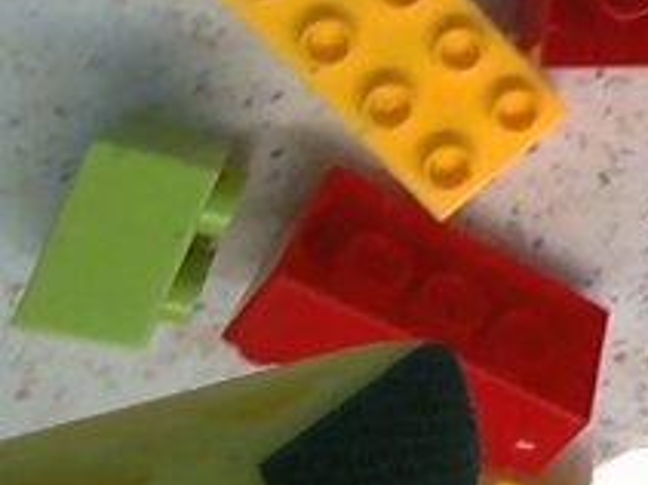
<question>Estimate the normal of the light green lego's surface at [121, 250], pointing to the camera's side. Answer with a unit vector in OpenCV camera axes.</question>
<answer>[-0.02, 0.24, -0.97]</answer>
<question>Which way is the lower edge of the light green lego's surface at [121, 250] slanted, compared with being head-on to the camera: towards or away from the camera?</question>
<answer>away</answer>
